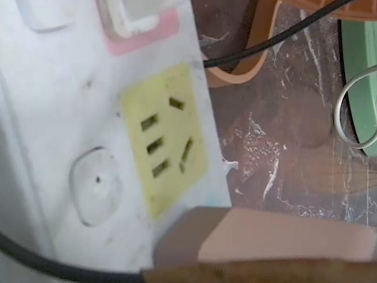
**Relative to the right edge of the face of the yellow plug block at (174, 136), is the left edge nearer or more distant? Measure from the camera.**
Nearer.

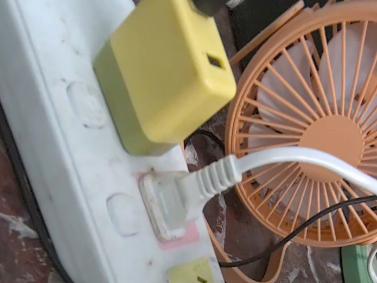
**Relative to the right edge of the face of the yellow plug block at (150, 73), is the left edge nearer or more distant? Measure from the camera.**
More distant.

